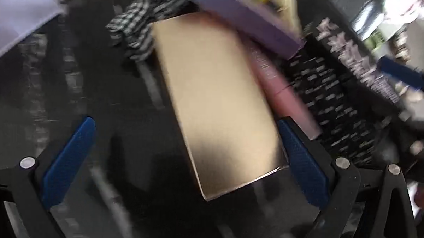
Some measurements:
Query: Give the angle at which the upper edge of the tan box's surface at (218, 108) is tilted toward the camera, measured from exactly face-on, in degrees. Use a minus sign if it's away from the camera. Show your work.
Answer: Normal (right, down, forward): [0.15, -0.17, -0.97]
Result: -13
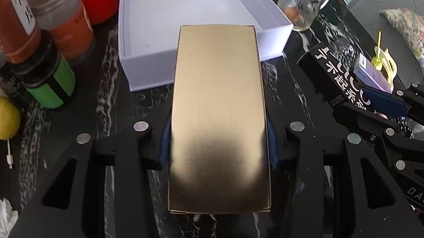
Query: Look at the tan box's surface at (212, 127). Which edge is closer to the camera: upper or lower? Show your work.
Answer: Normal (right, down, forward): [0.01, -0.18, -0.98]
Result: lower
